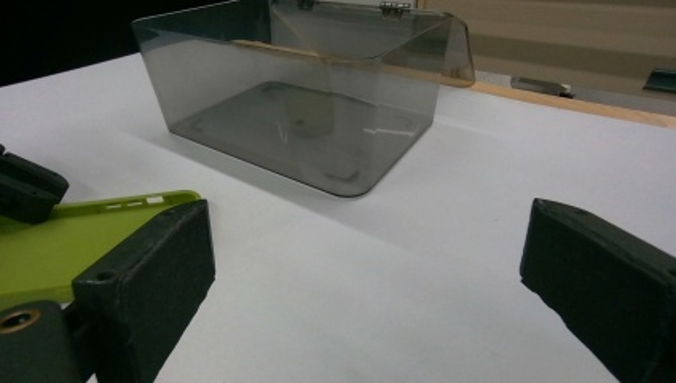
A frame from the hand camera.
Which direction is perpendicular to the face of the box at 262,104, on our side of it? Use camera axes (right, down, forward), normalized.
(-0.52, 0.52, -0.67)
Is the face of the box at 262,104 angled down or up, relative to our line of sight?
Down.
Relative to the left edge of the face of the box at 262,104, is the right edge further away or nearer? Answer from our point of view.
Nearer.
